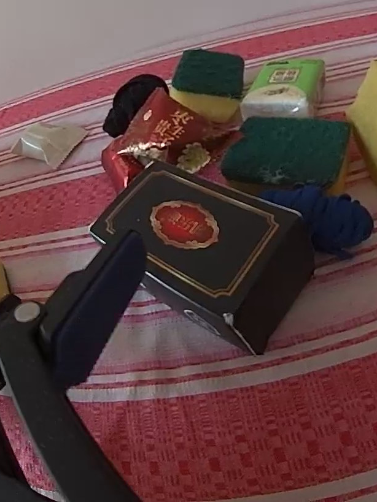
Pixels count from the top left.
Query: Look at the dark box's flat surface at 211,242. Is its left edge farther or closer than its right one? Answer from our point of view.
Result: Farther.
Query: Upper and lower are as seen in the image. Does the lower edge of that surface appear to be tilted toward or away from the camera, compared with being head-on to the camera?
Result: Toward.
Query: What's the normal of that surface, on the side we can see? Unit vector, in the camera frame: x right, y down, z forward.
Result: (-0.30, -0.53, -0.79)
